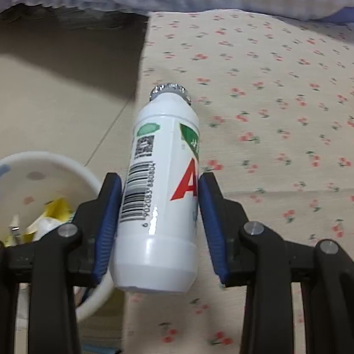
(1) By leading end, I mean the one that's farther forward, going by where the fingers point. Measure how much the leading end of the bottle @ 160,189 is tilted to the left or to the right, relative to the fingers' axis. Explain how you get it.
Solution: Ends: upper 168,83; lower 152,293
Axis, lower to upper (right, down, forward): [0.03, -0.88, 0.48]
Fingers: [-0.07, -0.48, 0.87]
Result: 5° right
